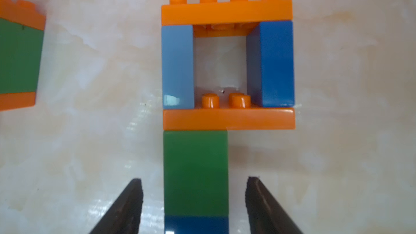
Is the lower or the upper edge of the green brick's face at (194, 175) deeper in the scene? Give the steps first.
Normal (right, down, forward): (0.05, 0.12, -0.99)
Result: the lower edge
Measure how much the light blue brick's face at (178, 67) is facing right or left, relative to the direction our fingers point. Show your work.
Normal (right, down, forward): (0.02, 0.15, -0.99)
Fingers: (-0.06, -0.59, 0.80)
Result: 4 deg left
